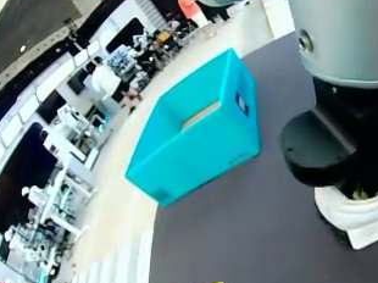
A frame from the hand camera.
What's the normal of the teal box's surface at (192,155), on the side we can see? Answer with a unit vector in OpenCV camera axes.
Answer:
[-0.11, 0.63, -0.77]
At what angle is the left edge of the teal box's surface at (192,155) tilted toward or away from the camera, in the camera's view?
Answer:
7 degrees away from the camera.
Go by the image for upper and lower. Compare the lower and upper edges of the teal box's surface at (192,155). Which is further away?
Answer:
The lower edge.
